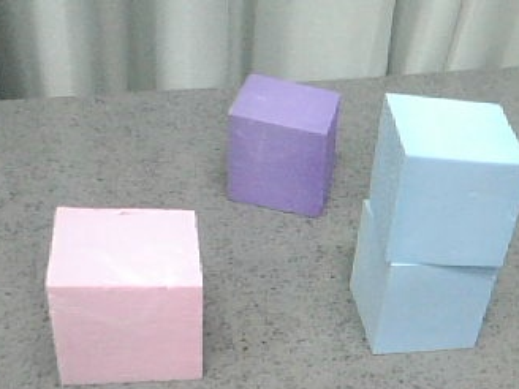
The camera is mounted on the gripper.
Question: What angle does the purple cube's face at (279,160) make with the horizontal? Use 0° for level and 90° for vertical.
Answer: 89°

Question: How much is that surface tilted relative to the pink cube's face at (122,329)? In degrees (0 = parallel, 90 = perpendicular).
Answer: 18°

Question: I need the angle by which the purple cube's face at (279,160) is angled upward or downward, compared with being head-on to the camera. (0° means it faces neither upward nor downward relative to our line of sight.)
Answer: 27° downward

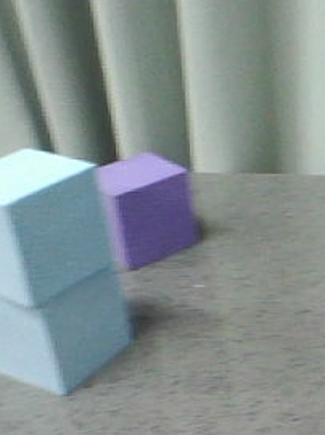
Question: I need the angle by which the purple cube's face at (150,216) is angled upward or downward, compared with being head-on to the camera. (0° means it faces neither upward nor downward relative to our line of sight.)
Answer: 19° downward

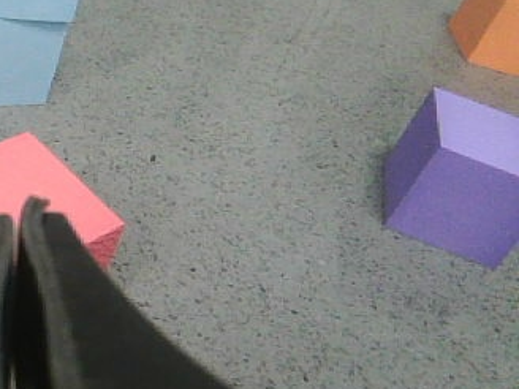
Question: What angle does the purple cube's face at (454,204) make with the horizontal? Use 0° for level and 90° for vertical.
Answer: 89°

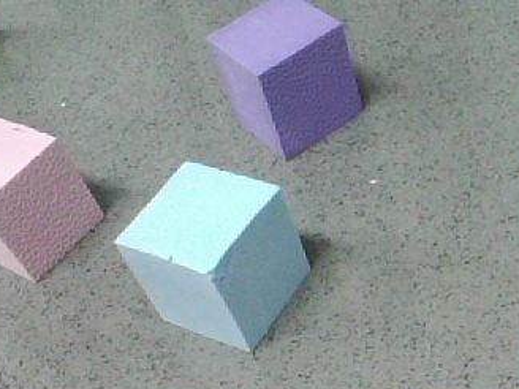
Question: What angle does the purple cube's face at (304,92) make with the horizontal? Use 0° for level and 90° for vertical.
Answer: 89°

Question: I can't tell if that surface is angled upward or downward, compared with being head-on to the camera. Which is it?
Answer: downward

